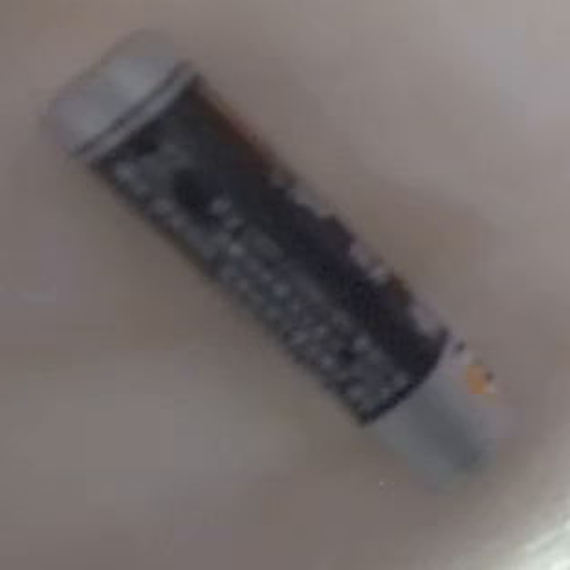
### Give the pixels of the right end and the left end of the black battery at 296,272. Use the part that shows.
487,458 and 87,67

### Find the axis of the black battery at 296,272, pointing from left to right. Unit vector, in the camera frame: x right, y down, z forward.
x=0.68, y=0.69, z=0.24

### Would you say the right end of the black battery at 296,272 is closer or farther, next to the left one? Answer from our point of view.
Farther

